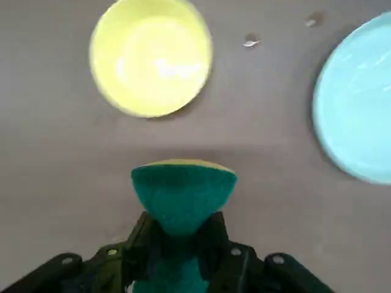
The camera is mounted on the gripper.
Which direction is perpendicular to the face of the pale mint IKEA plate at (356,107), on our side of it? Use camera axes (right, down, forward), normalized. (-0.03, 0.11, -0.99)
